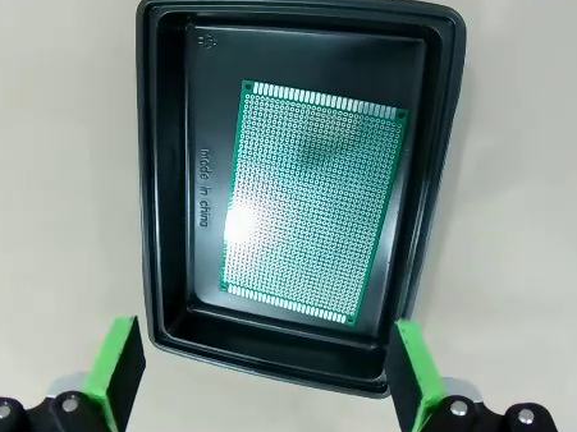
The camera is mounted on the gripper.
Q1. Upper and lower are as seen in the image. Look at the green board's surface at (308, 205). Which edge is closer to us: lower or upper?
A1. upper

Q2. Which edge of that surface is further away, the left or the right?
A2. left

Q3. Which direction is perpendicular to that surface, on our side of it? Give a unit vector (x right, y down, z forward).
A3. x=-0.22, y=0.35, z=-0.91

